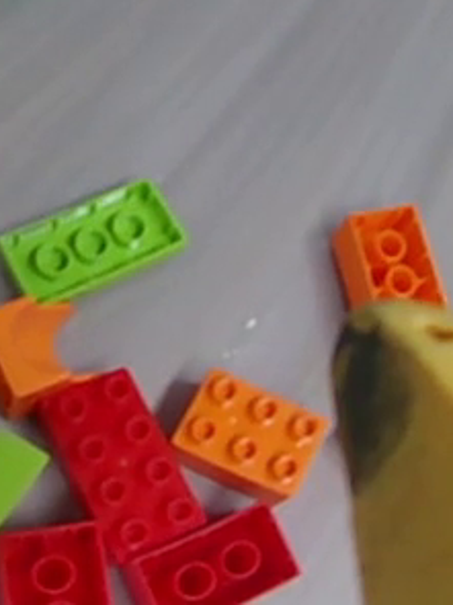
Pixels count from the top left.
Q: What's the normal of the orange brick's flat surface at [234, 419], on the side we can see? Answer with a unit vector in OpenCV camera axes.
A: (0.26, -0.39, -0.88)
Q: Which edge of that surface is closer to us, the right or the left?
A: left
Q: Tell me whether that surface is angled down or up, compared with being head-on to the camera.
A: up
